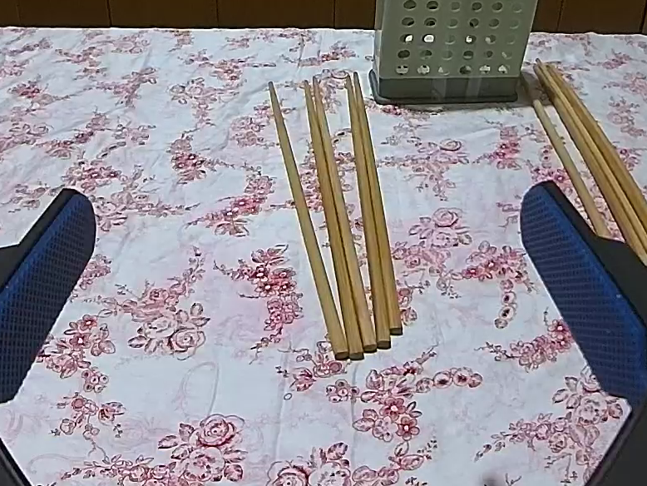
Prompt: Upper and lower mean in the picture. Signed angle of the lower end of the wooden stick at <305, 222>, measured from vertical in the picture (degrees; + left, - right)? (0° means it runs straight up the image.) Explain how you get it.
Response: Ends: lower <343, 359>; upper <269, 82>
Result: -15

